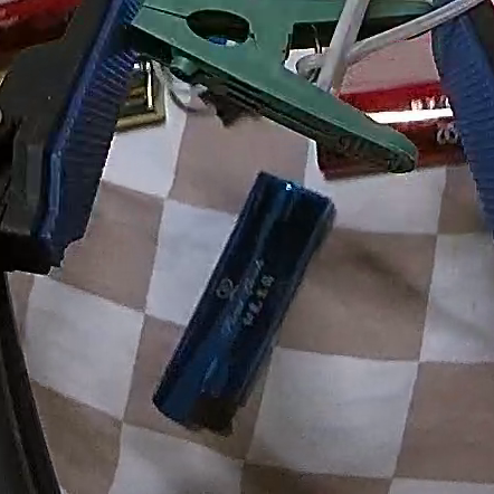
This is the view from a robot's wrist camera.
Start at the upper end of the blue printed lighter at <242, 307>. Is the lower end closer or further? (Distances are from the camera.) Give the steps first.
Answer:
Ends: lower <183, 425>; upper <297, 184>
Axis, upper to lower (right, down, forward): (-0.39, 0.91, 0.12)
Result: Further
